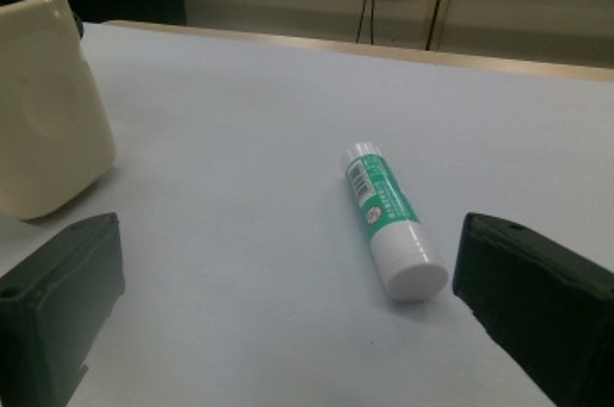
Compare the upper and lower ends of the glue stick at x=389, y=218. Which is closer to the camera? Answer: lower
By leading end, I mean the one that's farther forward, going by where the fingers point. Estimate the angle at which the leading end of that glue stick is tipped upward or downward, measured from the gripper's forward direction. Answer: 24° up
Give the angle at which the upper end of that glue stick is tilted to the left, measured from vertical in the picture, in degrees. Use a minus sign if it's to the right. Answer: 23
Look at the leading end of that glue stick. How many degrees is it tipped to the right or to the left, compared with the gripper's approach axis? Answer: 2° left
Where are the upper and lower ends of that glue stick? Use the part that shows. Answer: x=356, y=143 and x=423, y=299
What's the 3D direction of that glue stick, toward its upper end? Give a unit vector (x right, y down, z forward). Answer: [-0.13, -0.67, 0.73]
